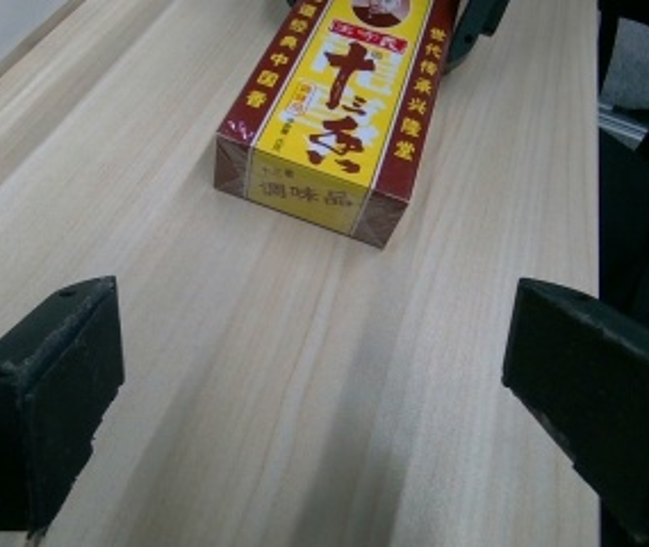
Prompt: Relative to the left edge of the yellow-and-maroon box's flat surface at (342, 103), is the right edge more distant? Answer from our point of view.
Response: yes

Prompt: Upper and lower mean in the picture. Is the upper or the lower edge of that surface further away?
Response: the upper edge

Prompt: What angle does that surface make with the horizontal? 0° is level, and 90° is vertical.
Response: 1°

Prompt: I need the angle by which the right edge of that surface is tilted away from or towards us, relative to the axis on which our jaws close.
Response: 8° away from us

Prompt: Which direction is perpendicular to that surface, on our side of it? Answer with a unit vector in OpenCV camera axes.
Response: x=0.23, y=-0.48, z=-0.84

